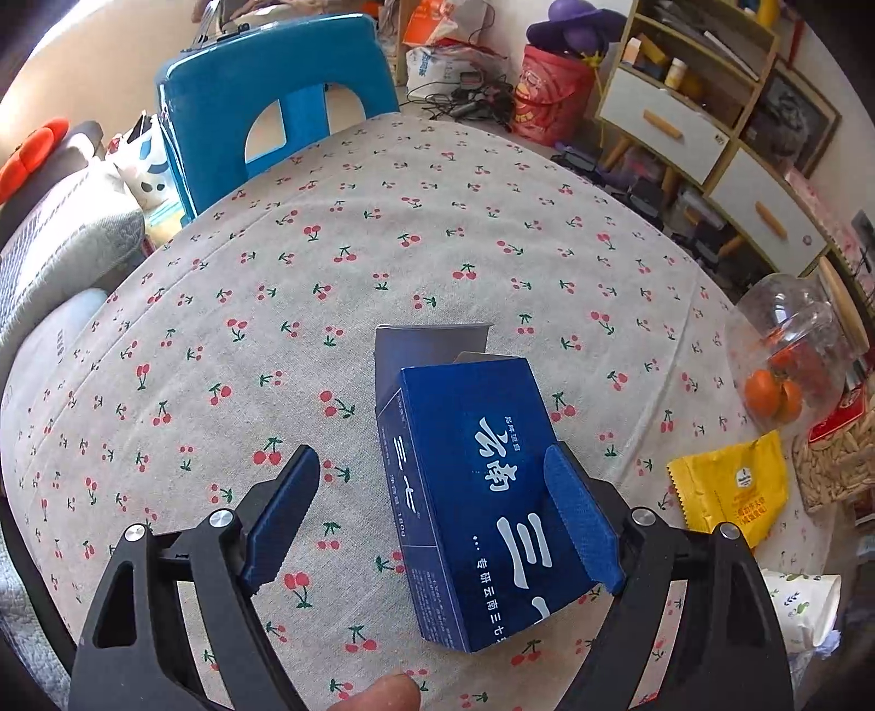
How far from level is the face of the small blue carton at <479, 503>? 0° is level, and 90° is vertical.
9°
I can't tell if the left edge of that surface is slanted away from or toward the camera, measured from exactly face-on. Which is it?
Toward the camera
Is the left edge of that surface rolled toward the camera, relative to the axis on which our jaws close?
Yes
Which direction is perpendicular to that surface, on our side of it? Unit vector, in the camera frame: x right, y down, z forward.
x=0.24, y=-0.47, z=-0.85
